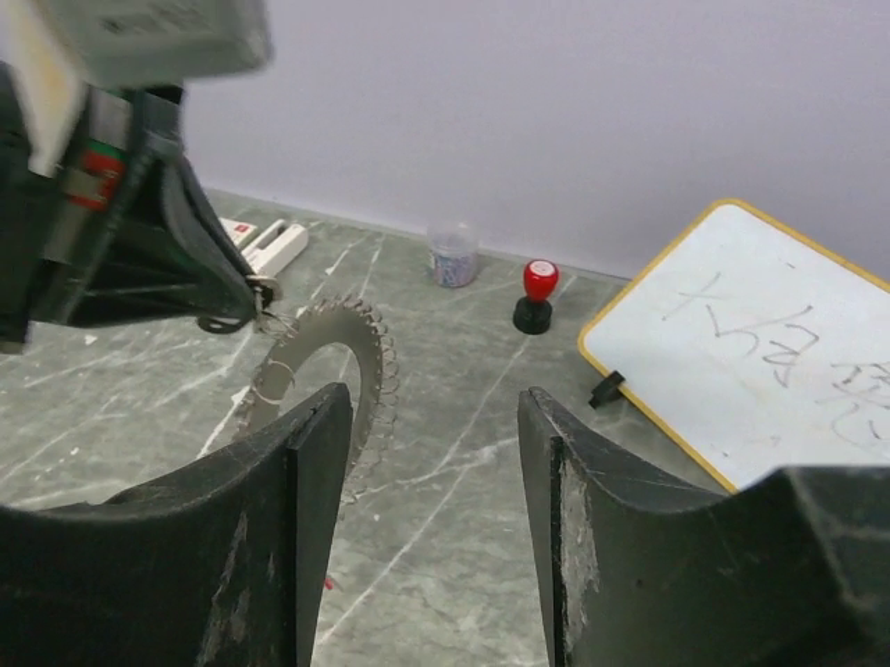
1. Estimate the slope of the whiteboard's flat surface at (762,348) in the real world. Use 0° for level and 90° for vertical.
34 deg
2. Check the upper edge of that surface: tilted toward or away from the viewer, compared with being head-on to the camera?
away from the viewer
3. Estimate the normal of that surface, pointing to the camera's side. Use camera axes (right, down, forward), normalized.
(-0.43, -0.36, -0.83)
